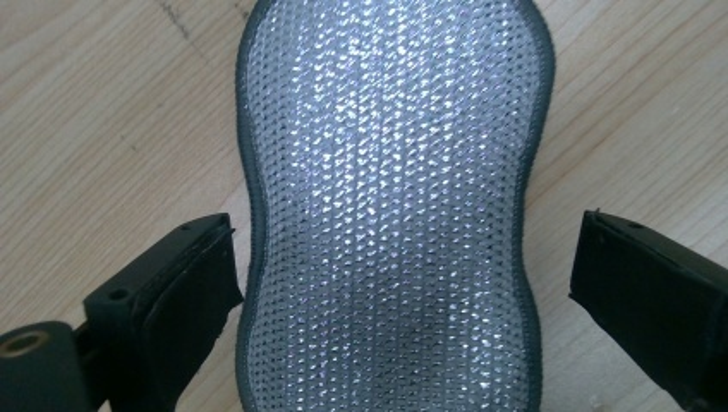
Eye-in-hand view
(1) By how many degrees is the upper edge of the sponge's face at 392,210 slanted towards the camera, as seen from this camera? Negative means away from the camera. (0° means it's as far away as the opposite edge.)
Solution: 2
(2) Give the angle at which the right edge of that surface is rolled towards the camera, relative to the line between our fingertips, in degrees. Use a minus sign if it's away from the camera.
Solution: 2
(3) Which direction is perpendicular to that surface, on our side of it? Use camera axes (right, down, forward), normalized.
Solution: (-0.03, 0.03, -1.00)
